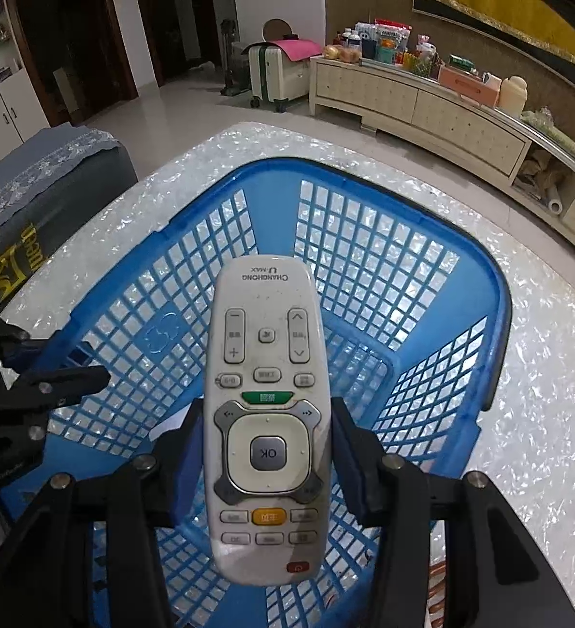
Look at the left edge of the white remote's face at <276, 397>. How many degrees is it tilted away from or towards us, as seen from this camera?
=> towards by 4 deg
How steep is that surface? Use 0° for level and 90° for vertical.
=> 8 deg
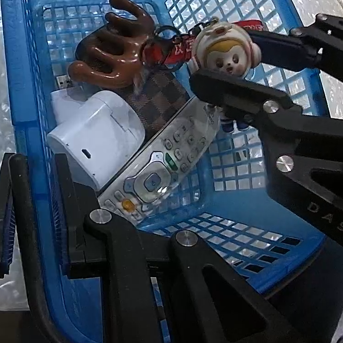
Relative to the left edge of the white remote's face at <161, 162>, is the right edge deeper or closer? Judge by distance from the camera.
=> deeper
